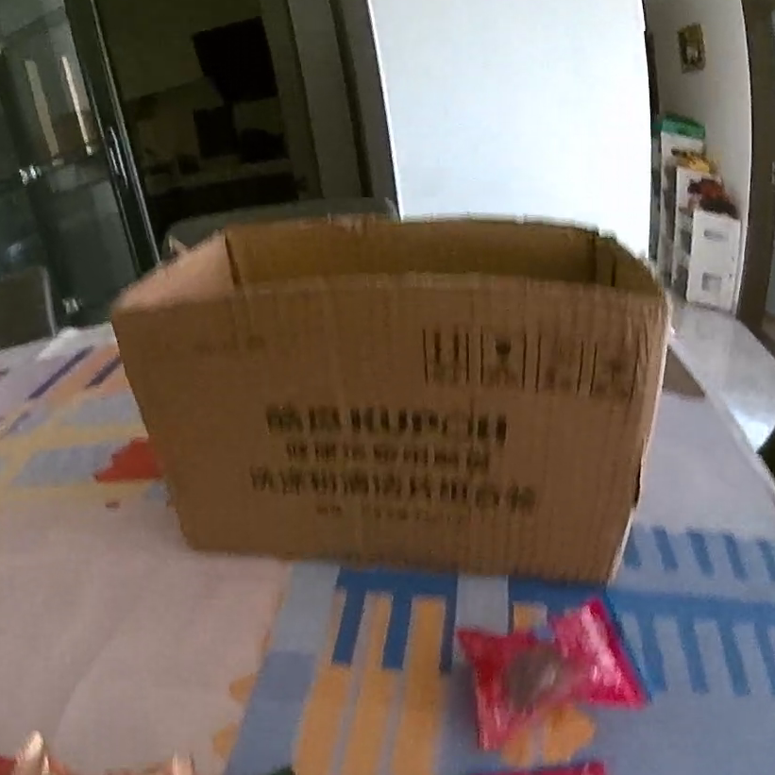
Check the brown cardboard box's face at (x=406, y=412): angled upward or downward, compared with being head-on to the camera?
downward
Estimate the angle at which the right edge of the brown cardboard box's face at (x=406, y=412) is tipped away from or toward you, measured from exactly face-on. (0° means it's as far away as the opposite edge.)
toward me by 10 deg
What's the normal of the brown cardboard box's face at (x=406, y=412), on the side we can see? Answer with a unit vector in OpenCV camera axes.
x=-0.17, y=0.47, z=-0.87
